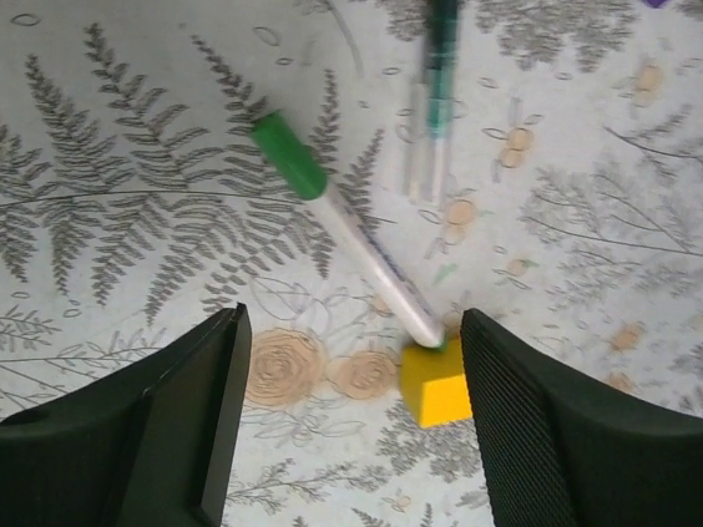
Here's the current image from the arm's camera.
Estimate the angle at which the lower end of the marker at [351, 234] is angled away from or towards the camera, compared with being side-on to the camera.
30° away from the camera.

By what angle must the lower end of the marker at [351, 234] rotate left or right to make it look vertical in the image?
Turn it 39° left.

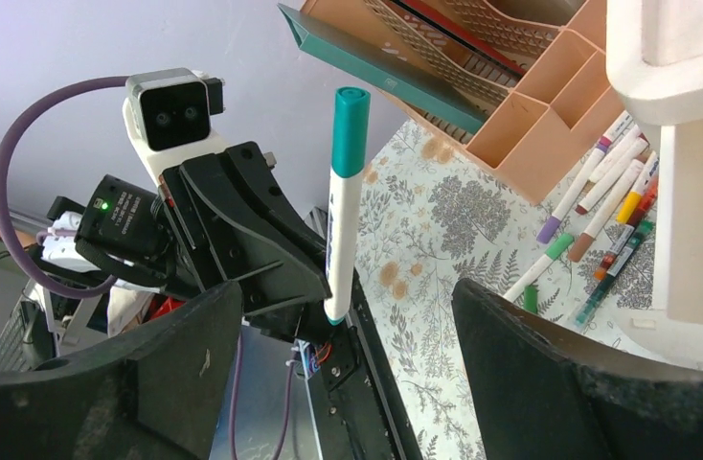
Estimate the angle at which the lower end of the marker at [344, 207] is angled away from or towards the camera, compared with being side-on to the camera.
43° away from the camera.

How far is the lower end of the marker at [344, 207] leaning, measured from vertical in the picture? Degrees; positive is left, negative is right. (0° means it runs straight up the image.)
4

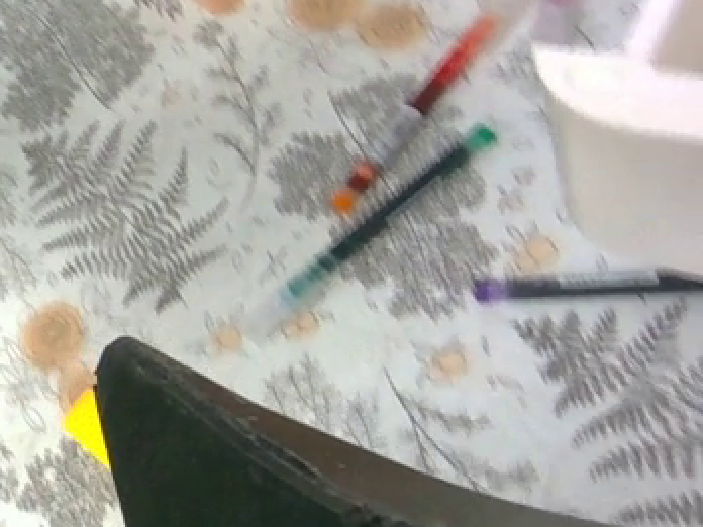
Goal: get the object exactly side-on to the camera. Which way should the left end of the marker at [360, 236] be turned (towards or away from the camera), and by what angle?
Turn it 6° away from the camera.

